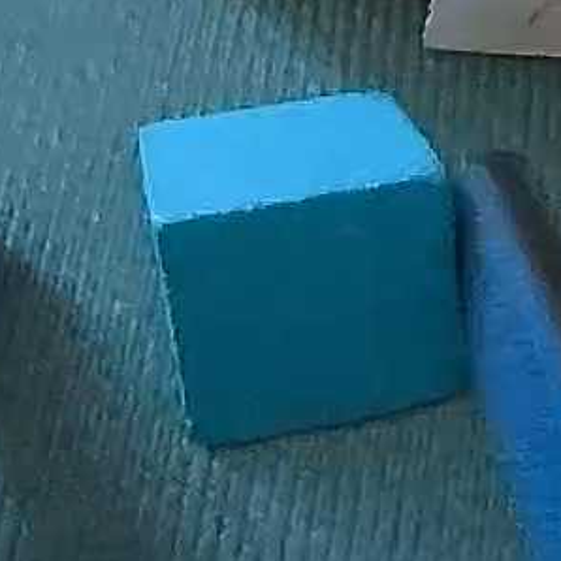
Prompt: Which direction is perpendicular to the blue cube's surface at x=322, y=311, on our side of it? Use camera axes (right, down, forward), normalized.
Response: [0.16, 0.38, -0.91]

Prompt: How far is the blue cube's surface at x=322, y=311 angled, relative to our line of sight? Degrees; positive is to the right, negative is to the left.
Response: 12

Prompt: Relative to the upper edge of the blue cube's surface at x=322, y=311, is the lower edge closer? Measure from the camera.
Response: No

